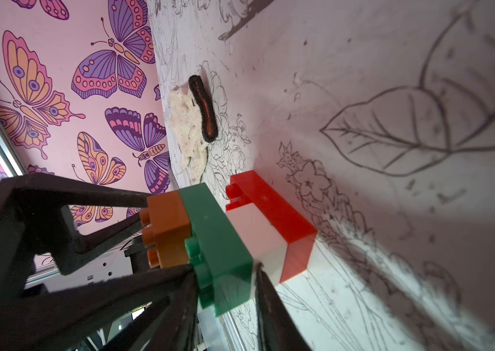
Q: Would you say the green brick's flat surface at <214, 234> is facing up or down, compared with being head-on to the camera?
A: Up.
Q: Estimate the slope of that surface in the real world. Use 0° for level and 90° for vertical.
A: 89°.
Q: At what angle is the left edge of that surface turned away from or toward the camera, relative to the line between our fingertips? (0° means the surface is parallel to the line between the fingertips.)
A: 0°.
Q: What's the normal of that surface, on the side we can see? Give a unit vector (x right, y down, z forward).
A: [0.07, -0.84, -0.55]
